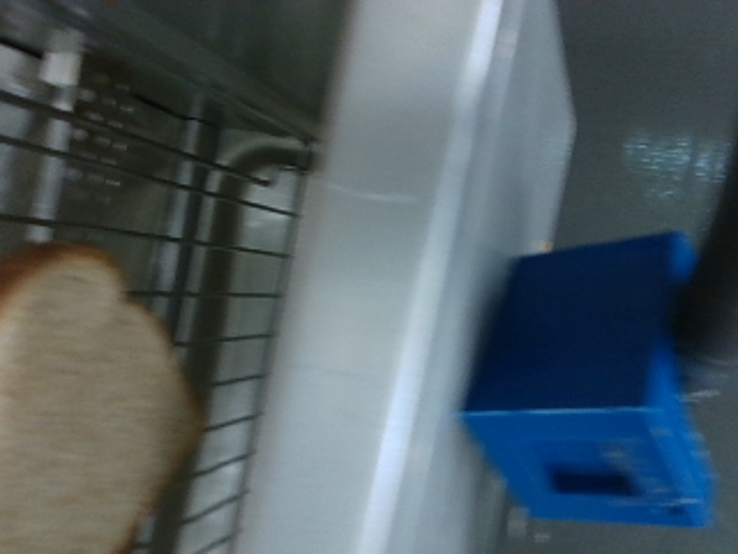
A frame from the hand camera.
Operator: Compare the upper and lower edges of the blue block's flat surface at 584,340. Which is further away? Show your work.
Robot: Normal (right, down, forward): [-0.50, -0.75, -0.43]
Result: The upper edge.
